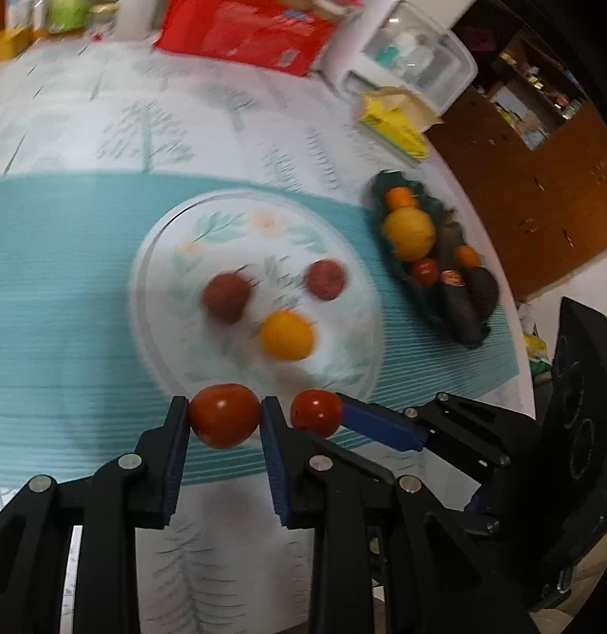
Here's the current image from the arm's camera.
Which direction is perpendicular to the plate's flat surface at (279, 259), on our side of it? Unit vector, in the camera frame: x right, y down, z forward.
x=0.52, y=-0.35, z=-0.78
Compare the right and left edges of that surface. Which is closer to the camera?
Left.
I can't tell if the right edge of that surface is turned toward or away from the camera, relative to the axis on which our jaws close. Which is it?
Away.
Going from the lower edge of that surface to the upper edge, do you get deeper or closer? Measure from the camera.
Deeper.
